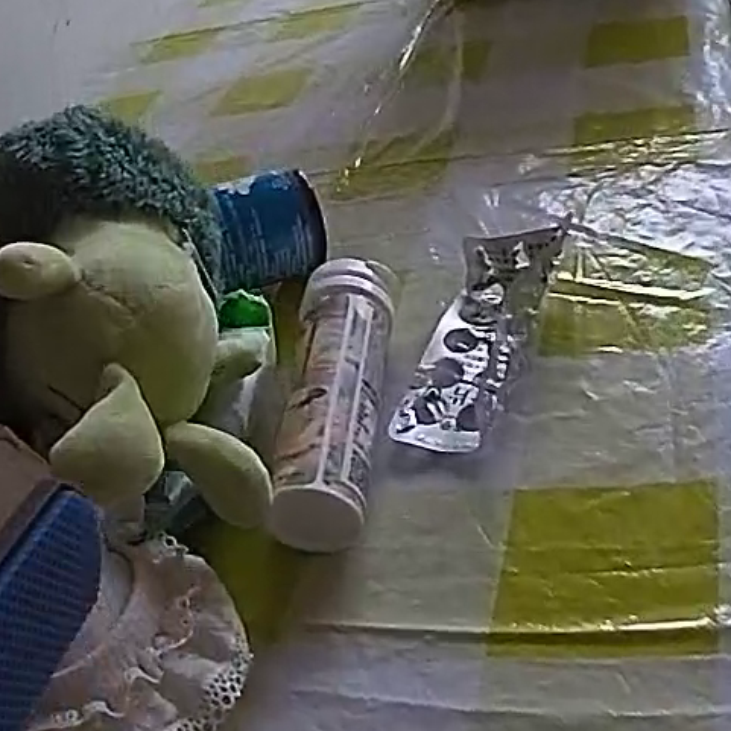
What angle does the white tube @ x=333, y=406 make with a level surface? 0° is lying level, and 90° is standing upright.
2 degrees
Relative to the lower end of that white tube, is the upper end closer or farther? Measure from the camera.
farther
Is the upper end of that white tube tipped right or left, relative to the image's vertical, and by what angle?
9 degrees right
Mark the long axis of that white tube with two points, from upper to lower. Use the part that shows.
x=358, y=259 and x=311, y=553
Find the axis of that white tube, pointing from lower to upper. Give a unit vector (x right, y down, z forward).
(0.09, -0.69, 0.72)
